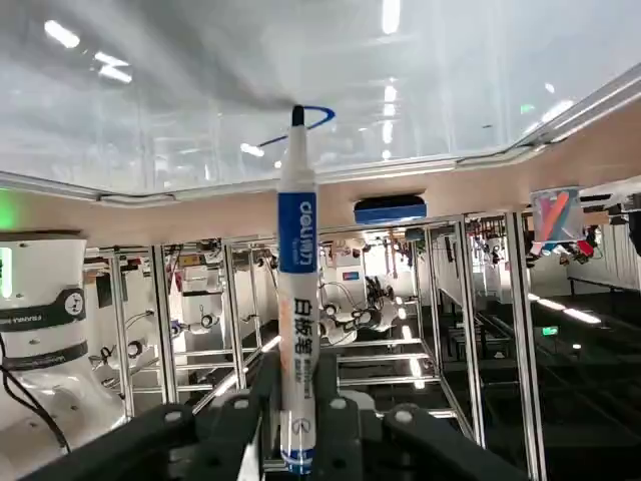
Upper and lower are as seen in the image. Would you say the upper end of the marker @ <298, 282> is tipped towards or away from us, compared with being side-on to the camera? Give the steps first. Ends: upper <297, 105>; lower <299, 473>
Axis, lower to upper (right, down, forward): (0.00, -1.00, -0.09)
Result: Towards us.
